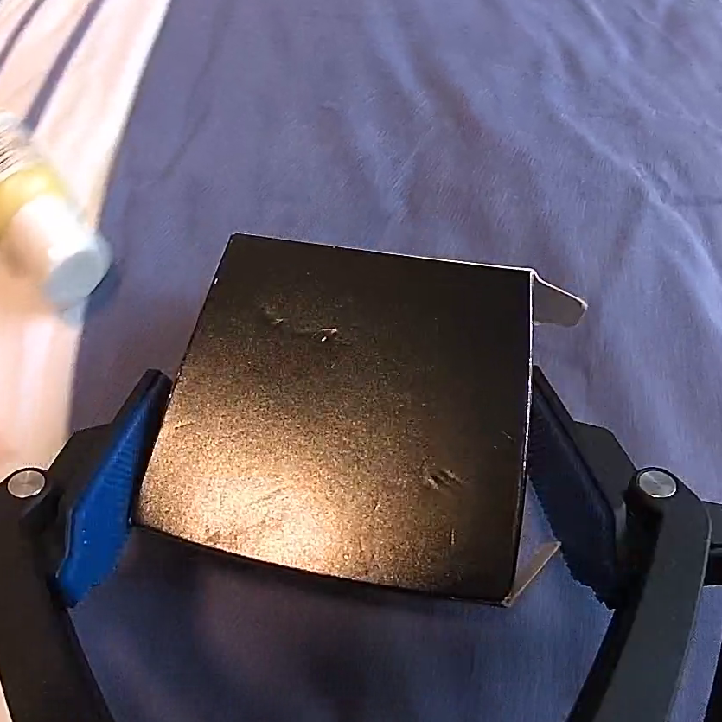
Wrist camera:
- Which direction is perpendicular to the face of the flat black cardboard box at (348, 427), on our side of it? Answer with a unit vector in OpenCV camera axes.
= [-0.03, -0.44, -0.90]
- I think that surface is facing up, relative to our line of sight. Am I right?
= yep
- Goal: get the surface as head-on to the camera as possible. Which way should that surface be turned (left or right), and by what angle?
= turn it 3 degrees right
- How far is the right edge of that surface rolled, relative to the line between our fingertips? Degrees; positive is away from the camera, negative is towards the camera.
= -4
